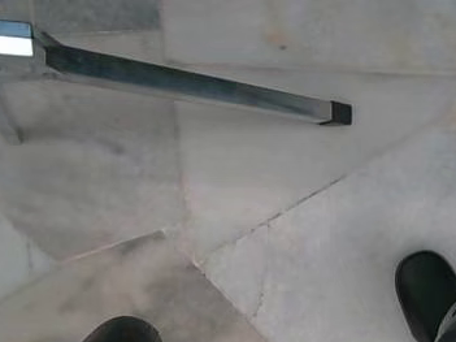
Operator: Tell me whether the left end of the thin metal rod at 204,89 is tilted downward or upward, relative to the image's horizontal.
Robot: up
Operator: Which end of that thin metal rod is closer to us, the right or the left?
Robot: left
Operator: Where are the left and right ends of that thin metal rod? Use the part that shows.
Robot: 45,59 and 351,117
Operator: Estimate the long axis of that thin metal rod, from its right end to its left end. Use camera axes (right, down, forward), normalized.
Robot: x=-0.74, y=-0.04, z=-0.67
